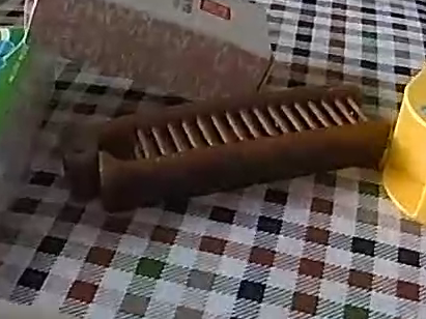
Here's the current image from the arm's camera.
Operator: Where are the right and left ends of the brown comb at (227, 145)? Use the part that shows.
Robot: (388, 116) and (66, 177)
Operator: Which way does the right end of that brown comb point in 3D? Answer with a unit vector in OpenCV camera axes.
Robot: x=0.93, y=-0.19, z=0.32
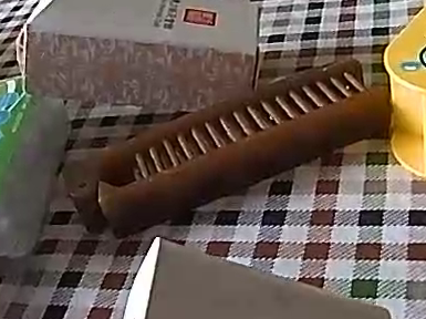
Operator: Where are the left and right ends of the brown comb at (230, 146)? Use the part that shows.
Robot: (76, 213) and (385, 80)
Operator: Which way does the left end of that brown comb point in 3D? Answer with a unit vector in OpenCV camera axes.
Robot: x=-0.91, y=0.39, z=-0.15
